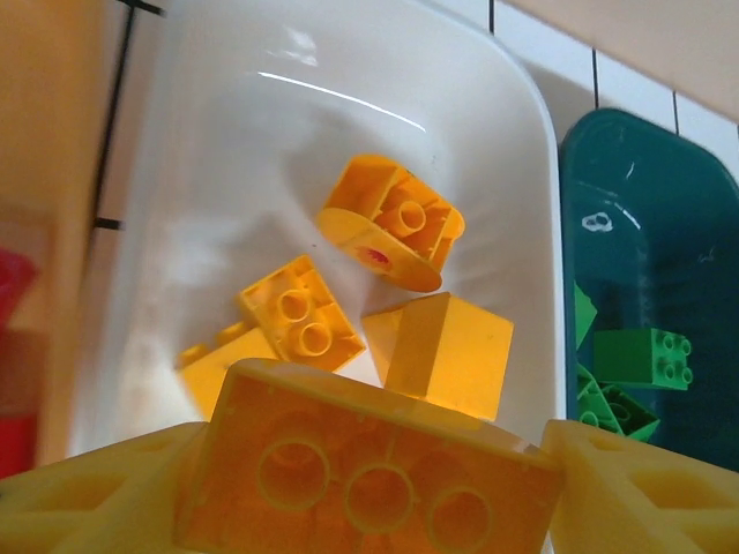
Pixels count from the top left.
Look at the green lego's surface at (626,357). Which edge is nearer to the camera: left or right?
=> the right edge
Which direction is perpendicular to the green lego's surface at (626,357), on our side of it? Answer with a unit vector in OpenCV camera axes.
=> [-0.88, -0.21, -0.42]
